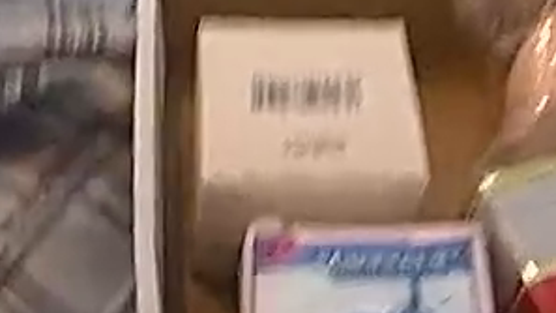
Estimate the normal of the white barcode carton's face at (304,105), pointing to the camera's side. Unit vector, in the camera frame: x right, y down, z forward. x=0.08, y=-0.57, z=-0.81
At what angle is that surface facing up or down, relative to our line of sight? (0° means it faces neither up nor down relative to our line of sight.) 38 degrees up
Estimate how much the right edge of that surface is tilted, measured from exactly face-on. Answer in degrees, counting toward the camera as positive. -7
